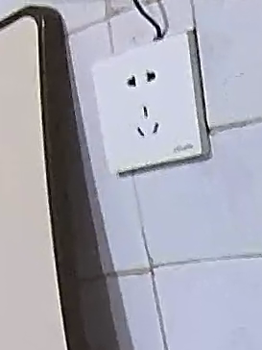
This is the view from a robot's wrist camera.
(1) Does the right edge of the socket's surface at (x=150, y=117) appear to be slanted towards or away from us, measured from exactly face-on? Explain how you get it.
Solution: Normal (right, down, forward): x=-0.68, y=0.15, z=-0.72
Result: Towards.
